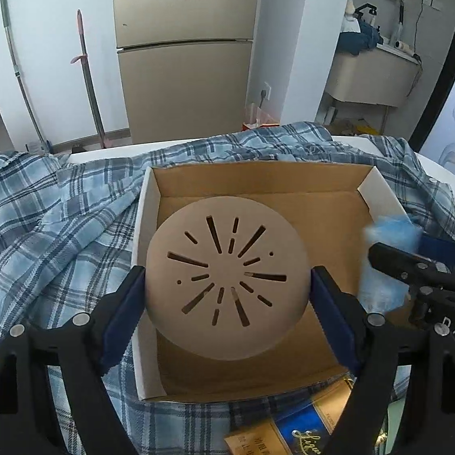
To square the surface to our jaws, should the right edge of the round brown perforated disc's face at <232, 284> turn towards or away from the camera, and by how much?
0 deg

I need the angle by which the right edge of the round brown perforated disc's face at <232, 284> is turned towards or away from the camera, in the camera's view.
Away by 2 deg

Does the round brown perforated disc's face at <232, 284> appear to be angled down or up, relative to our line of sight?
Up

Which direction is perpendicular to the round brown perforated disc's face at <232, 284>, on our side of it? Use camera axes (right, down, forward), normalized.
[0.01, -0.45, -0.89]

